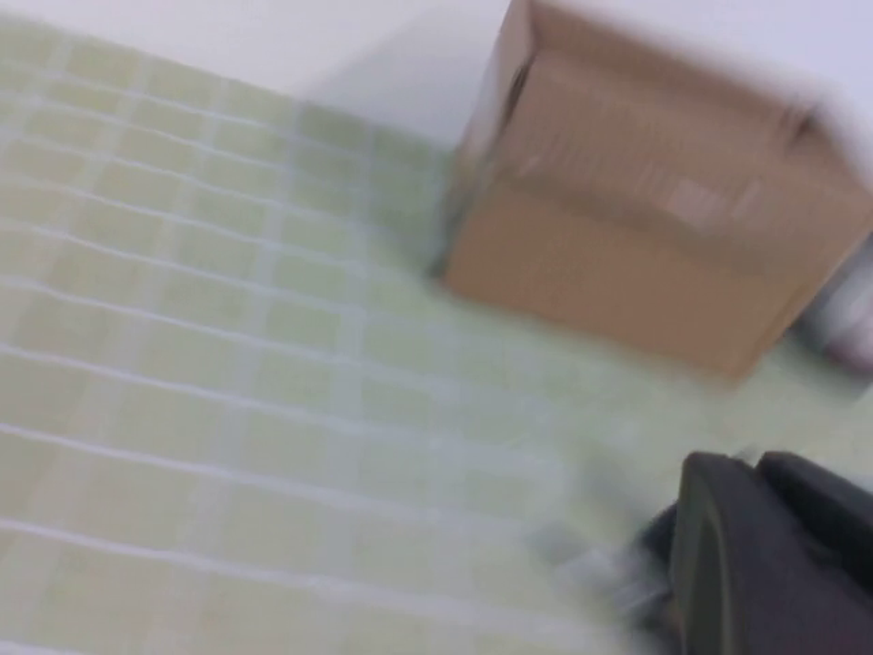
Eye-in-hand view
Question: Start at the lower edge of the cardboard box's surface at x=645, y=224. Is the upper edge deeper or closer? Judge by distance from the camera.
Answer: closer

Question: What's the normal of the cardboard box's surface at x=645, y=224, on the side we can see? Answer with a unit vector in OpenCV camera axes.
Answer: (-0.05, 0.63, -0.77)

